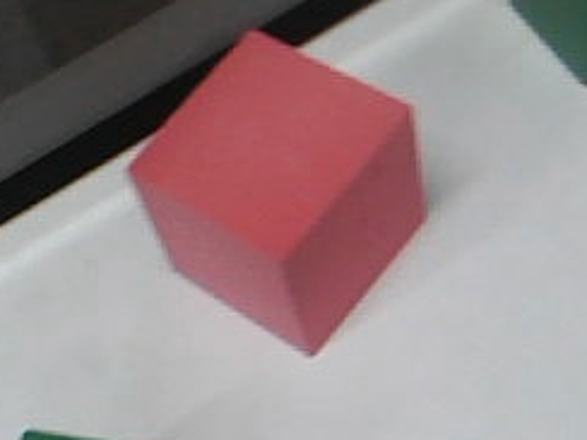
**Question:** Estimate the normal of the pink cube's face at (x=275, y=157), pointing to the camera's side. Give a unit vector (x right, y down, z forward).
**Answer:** [-0.17, -0.52, -0.83]

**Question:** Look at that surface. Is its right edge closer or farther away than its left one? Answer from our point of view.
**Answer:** Closer

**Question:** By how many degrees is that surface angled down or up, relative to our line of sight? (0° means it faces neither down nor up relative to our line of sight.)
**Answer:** Up by 35°

